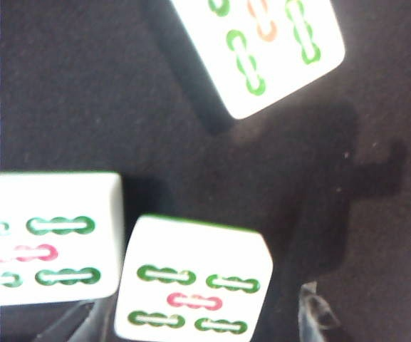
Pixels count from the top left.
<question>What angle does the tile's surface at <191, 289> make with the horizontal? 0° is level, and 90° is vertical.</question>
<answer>2 degrees.</answer>
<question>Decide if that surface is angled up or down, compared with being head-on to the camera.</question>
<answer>Down.</answer>
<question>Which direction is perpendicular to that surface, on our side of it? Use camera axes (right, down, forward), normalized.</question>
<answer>[0.04, 0.28, -0.96]</answer>
